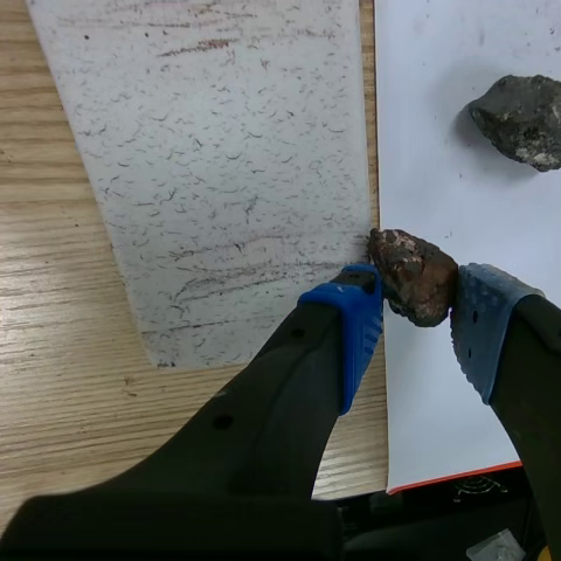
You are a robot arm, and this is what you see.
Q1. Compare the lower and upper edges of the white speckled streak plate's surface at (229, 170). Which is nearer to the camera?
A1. Upper

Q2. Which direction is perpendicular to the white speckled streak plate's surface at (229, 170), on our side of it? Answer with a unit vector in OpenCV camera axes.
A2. (-0.01, 0.43, -0.90)

